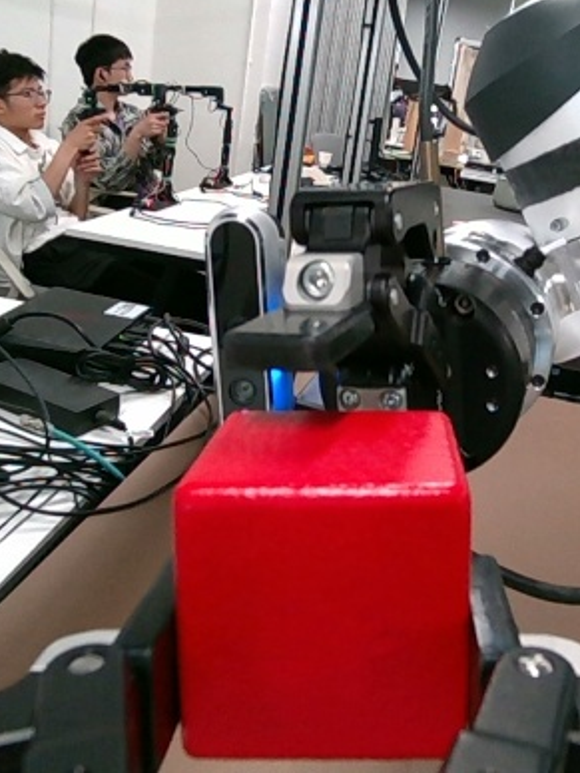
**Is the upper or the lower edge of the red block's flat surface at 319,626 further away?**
Lower.

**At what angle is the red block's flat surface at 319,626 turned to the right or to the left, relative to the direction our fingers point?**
Right by 2°.

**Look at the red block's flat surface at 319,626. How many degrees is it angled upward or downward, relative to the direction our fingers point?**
Down by 1°.

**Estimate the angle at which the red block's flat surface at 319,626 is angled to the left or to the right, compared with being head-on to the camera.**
Left by 3°.

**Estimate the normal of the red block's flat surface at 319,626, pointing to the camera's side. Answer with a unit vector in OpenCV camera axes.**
[-0.08, 0.21, -0.97]

